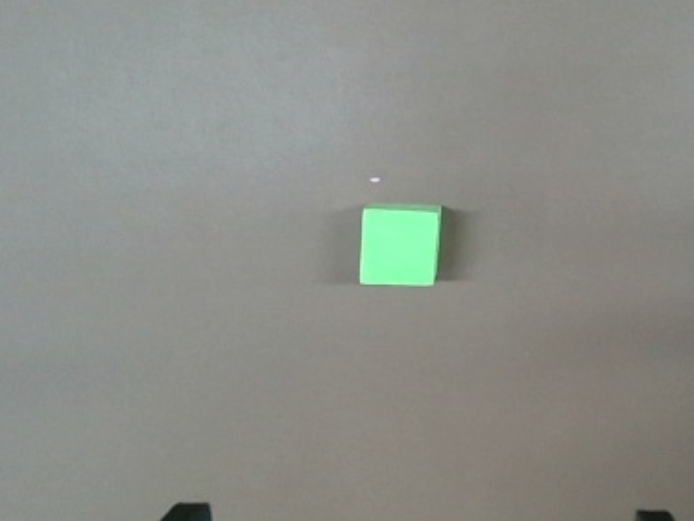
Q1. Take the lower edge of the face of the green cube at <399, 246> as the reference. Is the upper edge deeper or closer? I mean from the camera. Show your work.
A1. Normal (right, down, forward): x=-0.17, y=0.17, z=-0.97
Result: closer

